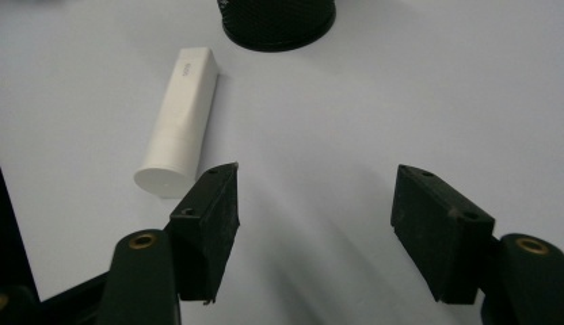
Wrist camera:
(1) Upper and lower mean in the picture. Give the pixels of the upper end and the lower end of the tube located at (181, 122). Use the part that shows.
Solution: (204, 46) and (159, 197)
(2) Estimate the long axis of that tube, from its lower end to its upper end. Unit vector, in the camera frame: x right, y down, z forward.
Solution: (0.05, -0.85, 0.53)
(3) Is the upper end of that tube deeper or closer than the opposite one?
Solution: Deeper
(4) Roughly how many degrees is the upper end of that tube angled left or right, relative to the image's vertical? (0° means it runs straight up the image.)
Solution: 16 deg right
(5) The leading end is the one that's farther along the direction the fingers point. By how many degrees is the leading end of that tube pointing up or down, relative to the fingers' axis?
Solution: 40 deg up
